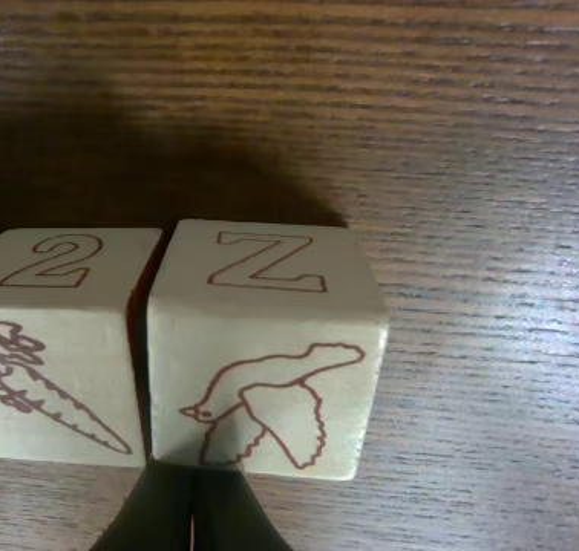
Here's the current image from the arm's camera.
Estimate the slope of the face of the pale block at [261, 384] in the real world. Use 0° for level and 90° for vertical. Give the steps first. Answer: Normal (right, down, forward): (0.07, 0.45, -0.89)
Up: (0.05, 0.45, -0.89)
Result: 1°
